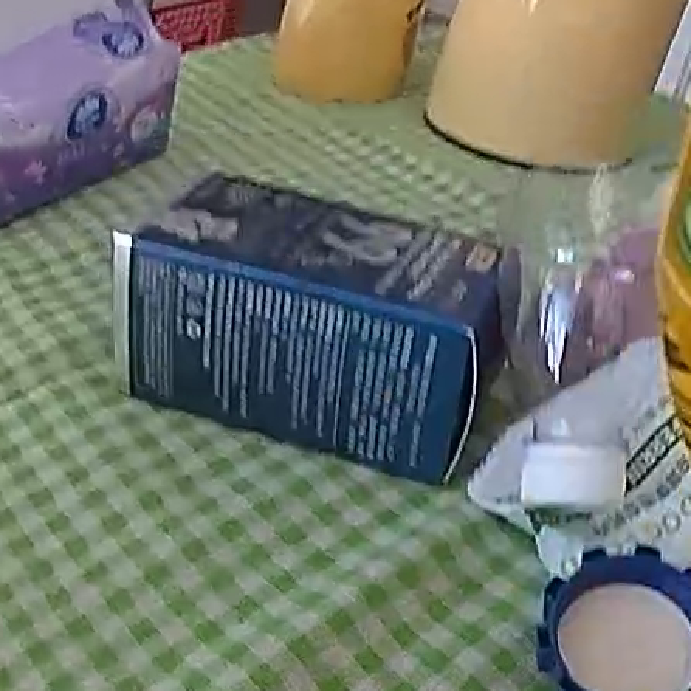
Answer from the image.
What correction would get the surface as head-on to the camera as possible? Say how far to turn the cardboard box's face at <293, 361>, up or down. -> Turn it 30° up.
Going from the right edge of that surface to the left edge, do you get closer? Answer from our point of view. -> No.
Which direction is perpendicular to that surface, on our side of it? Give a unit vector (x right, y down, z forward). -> (-0.35, 0.45, -0.82)
